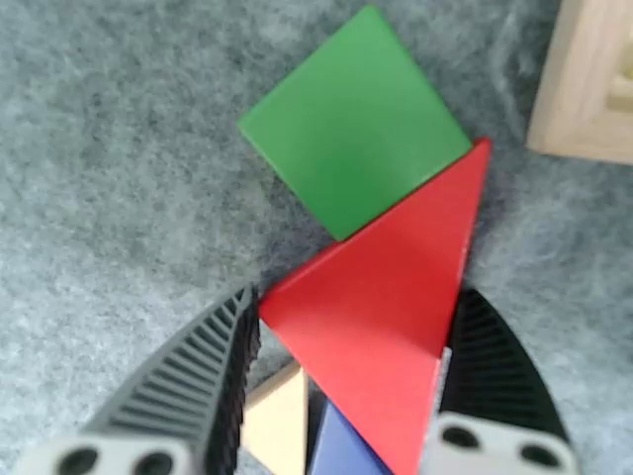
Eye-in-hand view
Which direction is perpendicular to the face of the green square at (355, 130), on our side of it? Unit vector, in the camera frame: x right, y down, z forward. x=-0.05, y=0.40, z=-0.92
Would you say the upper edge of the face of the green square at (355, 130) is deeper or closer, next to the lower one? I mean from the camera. Closer.
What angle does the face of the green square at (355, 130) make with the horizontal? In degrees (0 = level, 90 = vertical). 3°.
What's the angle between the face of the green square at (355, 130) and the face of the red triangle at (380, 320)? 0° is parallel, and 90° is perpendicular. 3°.
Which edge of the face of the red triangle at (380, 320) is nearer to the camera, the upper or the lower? The upper edge.
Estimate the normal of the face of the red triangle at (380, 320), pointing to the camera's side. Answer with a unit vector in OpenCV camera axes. x=-0.07, y=0.36, z=-0.93
